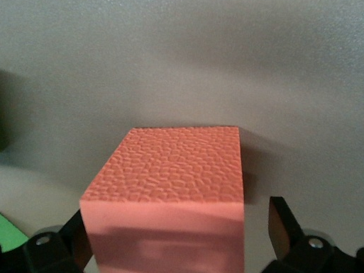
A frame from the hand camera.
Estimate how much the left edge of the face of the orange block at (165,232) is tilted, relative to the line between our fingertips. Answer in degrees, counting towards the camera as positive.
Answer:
-5
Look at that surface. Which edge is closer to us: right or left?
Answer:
The right edge
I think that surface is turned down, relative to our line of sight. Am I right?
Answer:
Yes
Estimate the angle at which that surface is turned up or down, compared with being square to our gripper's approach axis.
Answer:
Down by 17°
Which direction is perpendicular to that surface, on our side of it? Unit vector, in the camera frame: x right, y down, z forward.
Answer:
(-0.16, 0.47, -0.87)
